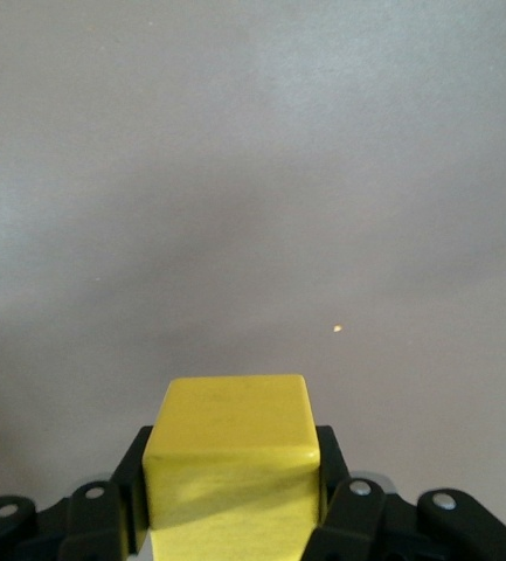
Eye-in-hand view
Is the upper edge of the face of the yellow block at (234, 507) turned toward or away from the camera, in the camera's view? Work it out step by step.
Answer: Normal (right, down, forward): [-0.02, 0.24, -0.97]
Result: toward
